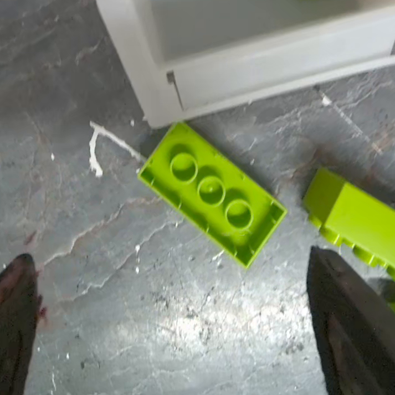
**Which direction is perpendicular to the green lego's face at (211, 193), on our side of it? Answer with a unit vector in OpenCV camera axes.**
(0.00, 0.27, -0.96)

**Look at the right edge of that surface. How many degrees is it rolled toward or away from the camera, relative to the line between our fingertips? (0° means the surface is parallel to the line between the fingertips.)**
toward by 3°

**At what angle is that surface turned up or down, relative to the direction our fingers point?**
up by 29°

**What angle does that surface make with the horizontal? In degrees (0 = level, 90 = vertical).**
1°

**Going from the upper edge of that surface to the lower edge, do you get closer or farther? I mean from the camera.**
farther

